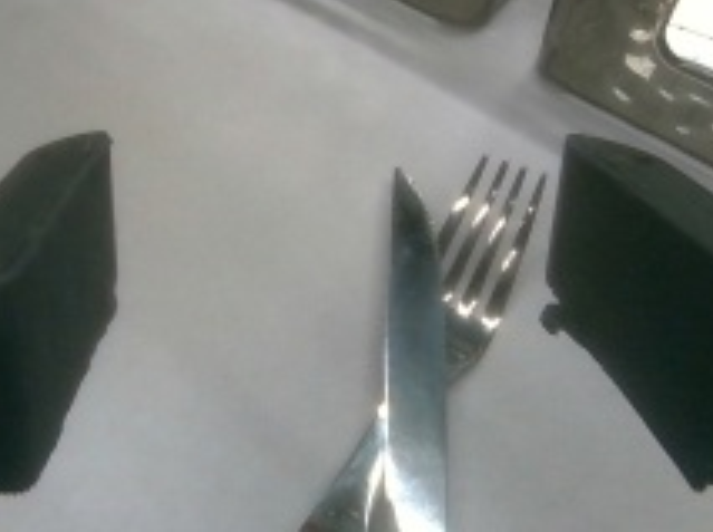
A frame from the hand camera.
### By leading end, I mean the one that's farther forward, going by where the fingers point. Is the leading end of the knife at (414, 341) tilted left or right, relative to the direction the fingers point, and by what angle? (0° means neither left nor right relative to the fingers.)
9° right

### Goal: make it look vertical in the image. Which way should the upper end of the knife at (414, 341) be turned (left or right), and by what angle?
0°

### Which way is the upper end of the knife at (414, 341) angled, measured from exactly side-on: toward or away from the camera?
Away

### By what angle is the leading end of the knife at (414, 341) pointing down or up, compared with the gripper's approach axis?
33° up

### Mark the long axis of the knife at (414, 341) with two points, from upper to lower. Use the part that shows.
(414, 172) and (414, 531)

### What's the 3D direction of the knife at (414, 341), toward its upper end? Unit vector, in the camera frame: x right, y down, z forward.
(0.06, -0.86, 0.50)

